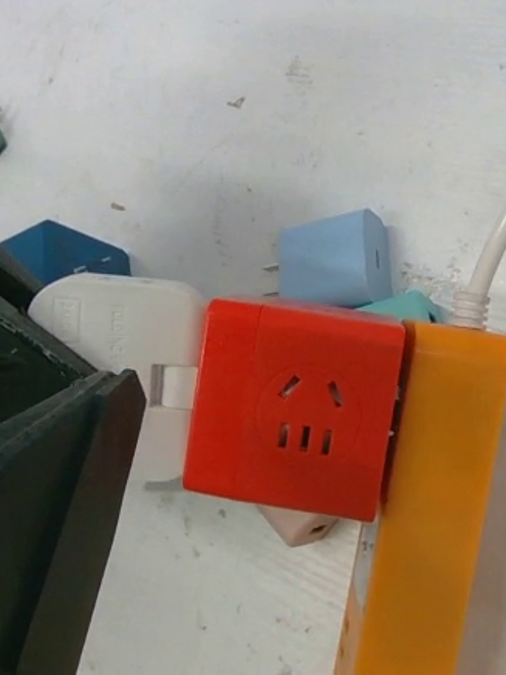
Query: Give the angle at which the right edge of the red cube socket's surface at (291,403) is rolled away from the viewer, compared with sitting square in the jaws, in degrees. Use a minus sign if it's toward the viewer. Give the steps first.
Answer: Normal (right, down, forward): [-0.16, 0.08, -0.98]
Line between the fingertips: [0.99, 0.00, -0.12]
Result: -2
